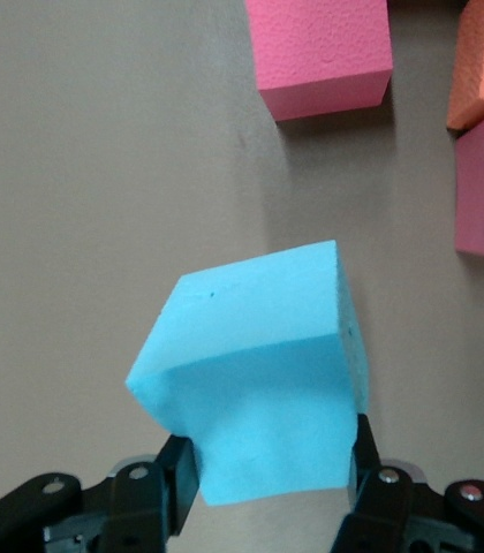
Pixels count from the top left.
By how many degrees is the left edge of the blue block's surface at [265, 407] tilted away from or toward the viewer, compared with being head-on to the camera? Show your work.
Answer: Normal (right, down, forward): x=-0.09, y=0.47, z=-0.88
Result: 3° away
